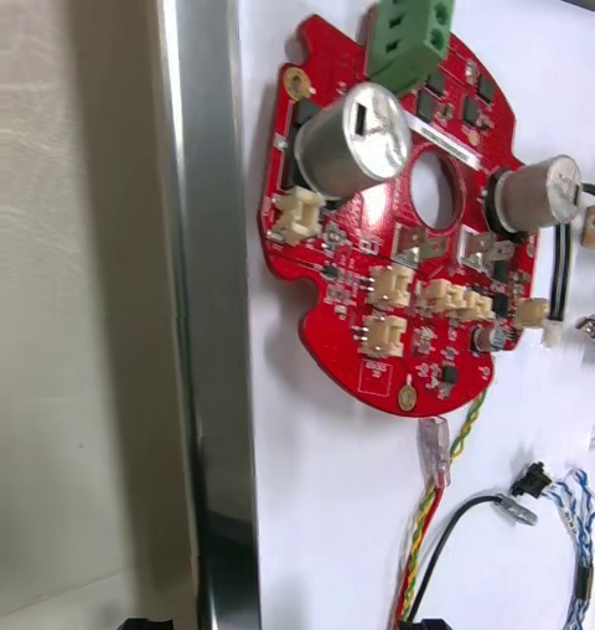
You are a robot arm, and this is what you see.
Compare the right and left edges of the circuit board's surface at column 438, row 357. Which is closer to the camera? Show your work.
Normal (right, down, forward): x=0.53, y=0.01, z=-0.85
Result: the left edge
